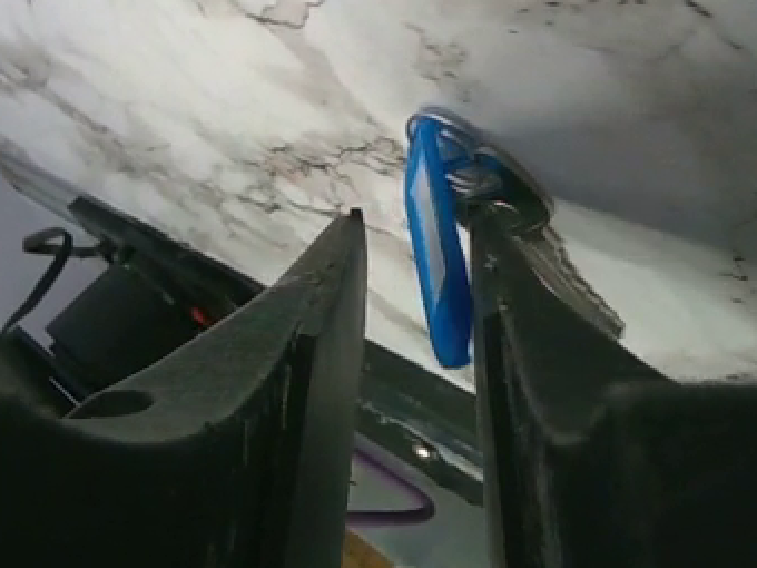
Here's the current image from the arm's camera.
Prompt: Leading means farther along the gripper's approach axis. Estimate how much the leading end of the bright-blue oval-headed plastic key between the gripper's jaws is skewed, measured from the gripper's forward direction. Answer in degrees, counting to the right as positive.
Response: -9

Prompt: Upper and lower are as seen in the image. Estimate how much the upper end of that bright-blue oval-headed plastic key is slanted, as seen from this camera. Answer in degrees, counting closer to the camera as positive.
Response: -24

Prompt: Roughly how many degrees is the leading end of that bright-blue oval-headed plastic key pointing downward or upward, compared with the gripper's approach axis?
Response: Upward by 9 degrees.

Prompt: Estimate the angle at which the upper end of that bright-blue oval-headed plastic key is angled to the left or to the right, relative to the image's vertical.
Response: To the left by 10 degrees.

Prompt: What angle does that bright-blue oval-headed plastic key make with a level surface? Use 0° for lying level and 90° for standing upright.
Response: 43 degrees.

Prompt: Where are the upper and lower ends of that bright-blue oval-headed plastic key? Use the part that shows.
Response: (416, 119) and (461, 366)

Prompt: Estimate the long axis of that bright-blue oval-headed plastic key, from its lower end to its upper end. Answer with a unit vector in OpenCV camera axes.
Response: x=-0.13, y=-0.92, z=0.37

